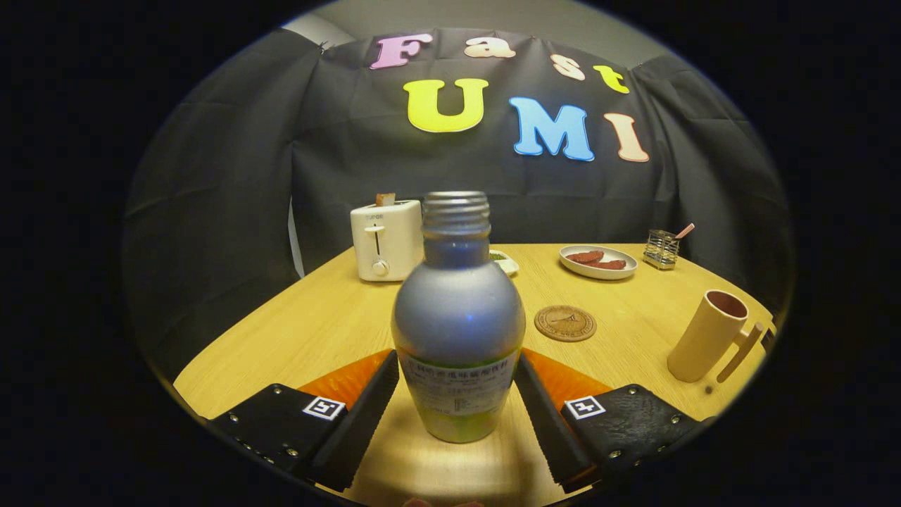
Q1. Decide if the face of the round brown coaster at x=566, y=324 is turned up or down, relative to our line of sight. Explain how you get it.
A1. Normal (right, down, forward): (-0.03, -0.95, -0.31)
Result: up

